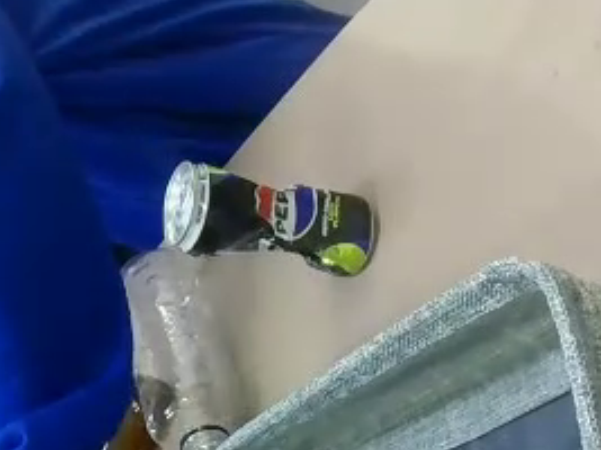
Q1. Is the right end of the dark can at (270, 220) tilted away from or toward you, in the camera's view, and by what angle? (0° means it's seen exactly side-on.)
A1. 25° away from me

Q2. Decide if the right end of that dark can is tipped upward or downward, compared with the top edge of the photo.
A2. downward

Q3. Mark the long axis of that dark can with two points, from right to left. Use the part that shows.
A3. (376, 238) and (164, 204)

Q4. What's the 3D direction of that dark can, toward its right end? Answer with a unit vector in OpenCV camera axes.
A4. x=0.88, y=0.14, z=0.45

